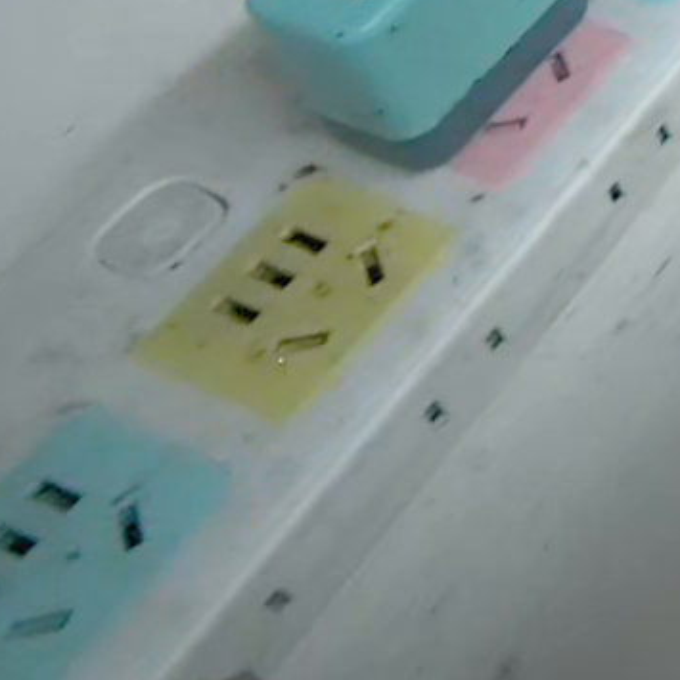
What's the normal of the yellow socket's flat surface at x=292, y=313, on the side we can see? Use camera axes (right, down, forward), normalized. [-0.37, -0.42, -0.83]
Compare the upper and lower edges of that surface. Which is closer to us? Lower.
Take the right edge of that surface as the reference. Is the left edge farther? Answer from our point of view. Yes.
